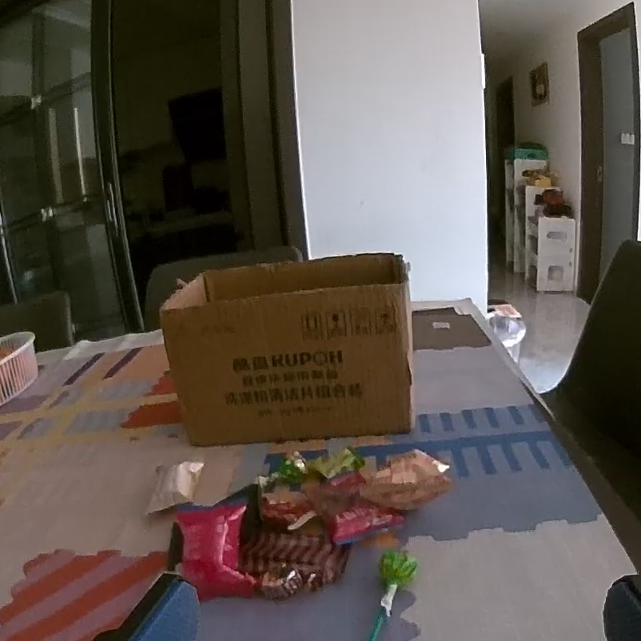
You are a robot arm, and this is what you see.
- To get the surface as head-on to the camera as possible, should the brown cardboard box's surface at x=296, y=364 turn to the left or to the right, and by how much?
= Turn it 9 degrees to the right
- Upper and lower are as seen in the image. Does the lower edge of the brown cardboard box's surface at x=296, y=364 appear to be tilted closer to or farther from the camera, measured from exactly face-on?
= Farther from the camera
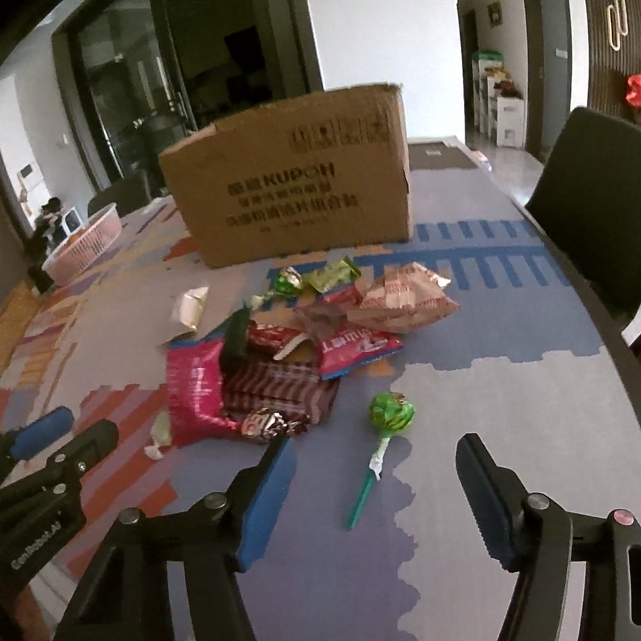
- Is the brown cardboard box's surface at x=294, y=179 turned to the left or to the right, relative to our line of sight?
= To the left
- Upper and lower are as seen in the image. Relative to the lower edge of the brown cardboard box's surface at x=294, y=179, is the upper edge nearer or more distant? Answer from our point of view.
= Nearer
